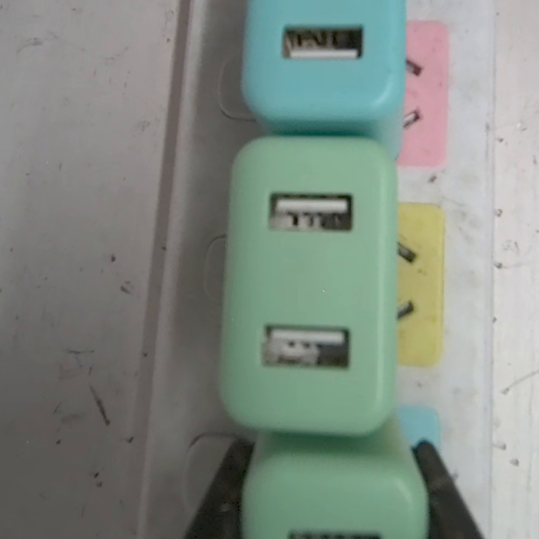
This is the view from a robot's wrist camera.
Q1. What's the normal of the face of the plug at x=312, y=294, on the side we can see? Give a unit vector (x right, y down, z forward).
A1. x=-0.21, y=0.00, z=-0.98

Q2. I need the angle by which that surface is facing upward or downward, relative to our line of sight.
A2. 3° down

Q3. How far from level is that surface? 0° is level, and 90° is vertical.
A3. 2°

